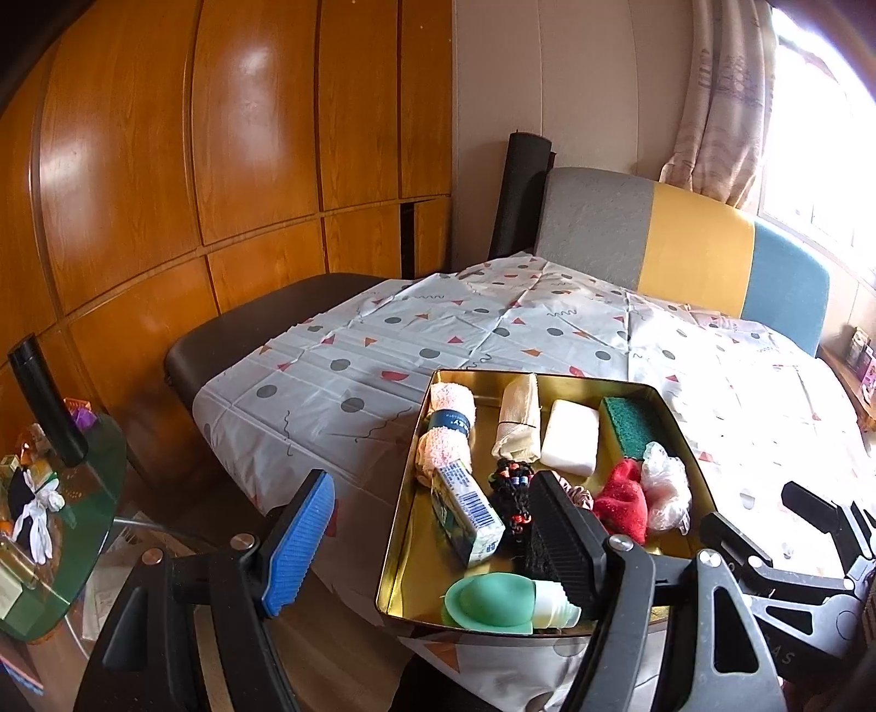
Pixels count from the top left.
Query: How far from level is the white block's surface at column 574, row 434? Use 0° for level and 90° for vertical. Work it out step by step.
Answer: Normal (right, down, forward): x=-0.01, y=-0.85, z=-0.52
Up: x=-0.01, y=-0.86, z=-0.52
Result: 0°
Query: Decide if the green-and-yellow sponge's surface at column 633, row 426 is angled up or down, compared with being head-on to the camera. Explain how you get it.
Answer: Normal (right, down, forward): x=0.02, y=-0.85, z=-0.52
Result: Up
